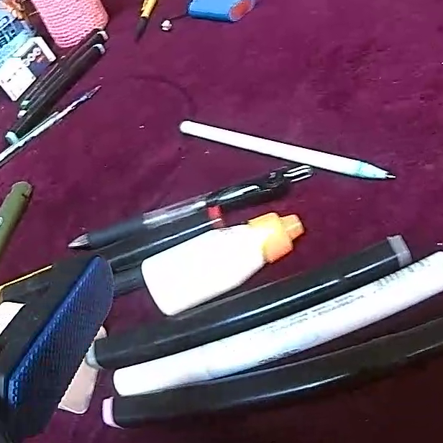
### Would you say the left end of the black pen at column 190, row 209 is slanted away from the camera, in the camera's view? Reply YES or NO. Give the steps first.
Ends: left column 68, row 244; right column 312, row 171
Axis, right to left (right, down, forward): [-0.93, 0.28, 0.23]
Result: YES

